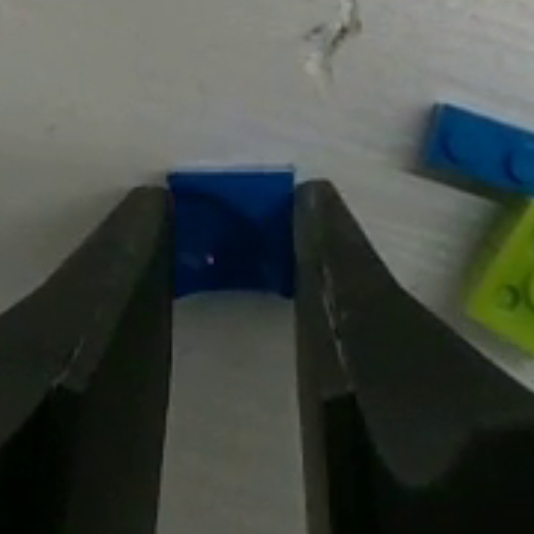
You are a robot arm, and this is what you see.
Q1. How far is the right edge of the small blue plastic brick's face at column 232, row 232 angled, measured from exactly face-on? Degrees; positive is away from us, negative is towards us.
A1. -4

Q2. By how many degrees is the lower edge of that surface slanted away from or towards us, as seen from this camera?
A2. away by 9 deg

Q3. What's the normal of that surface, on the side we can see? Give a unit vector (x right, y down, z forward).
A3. [-0.04, 0.19, -0.98]

